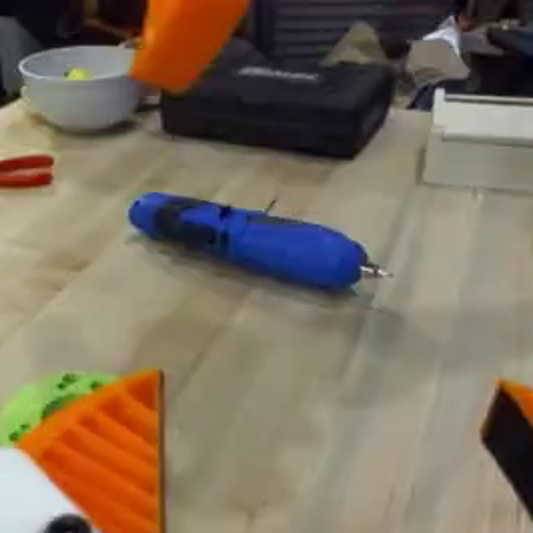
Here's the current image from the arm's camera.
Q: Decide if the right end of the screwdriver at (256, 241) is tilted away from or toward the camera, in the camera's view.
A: toward
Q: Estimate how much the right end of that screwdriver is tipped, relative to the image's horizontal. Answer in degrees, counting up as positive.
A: -14
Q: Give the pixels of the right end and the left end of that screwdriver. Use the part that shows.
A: (387, 275) and (129, 209)
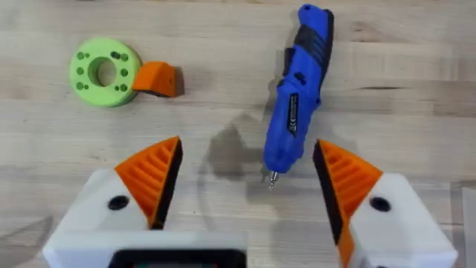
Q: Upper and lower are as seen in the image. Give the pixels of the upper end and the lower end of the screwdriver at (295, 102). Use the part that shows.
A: (321, 6) and (271, 189)
